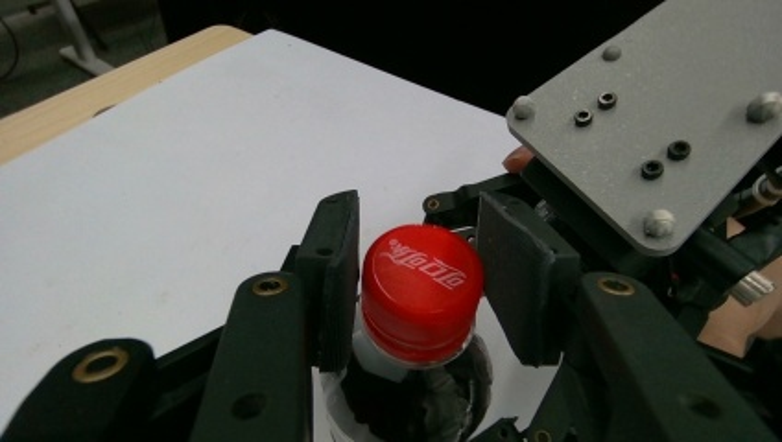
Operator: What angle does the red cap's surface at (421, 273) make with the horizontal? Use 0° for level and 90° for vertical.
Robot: 4 degrees
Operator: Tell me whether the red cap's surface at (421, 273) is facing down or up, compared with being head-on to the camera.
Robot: up
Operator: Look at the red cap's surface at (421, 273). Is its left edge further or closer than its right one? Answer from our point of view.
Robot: closer
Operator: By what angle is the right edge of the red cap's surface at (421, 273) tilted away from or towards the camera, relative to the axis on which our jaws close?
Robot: 4 degrees away
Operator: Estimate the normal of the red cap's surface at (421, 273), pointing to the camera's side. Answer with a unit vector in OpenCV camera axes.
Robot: [0.07, -0.68, -0.73]
